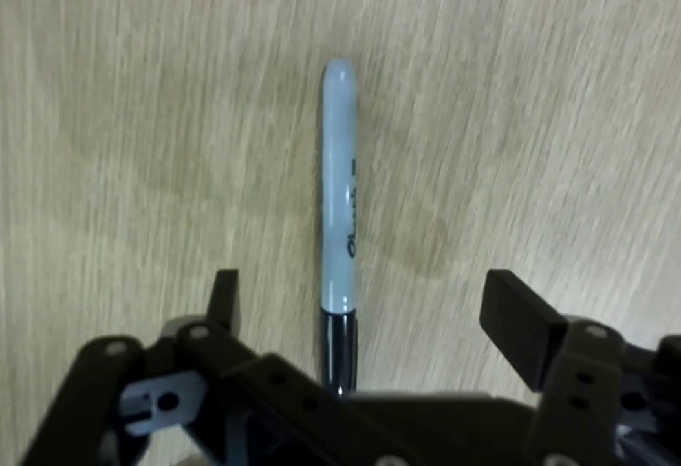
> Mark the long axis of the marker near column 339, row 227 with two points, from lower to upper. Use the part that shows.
column 338, row 395 and column 340, row 58
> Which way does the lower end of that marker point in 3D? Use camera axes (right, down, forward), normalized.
(-0.01, 0.96, 0.27)
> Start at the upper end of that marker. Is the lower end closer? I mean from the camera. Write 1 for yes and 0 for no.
0
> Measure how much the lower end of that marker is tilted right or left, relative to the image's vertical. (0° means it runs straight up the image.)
0 deg
